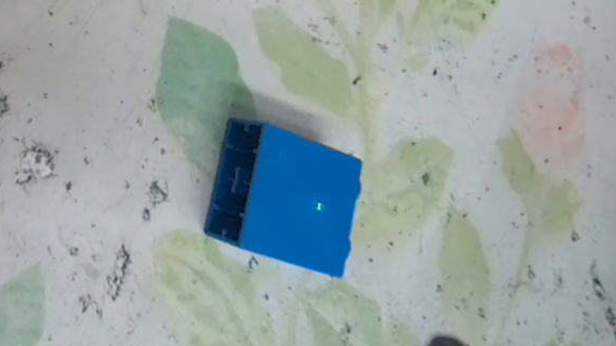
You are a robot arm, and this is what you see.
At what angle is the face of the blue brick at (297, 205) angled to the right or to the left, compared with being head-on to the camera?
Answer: 42 degrees to the right
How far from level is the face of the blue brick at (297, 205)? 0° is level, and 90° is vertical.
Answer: 3 degrees
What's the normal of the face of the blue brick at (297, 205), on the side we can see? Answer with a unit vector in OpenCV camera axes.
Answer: (0.67, 0.13, -0.73)
